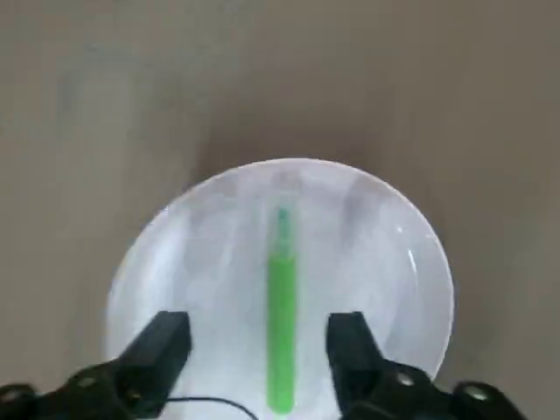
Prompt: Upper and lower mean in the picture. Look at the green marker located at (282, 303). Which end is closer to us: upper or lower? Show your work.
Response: Ends: upper (282, 206); lower (281, 413)
Axis, lower to upper (right, down, forward): x=0.01, y=-0.98, z=-0.18
Result: Upper.

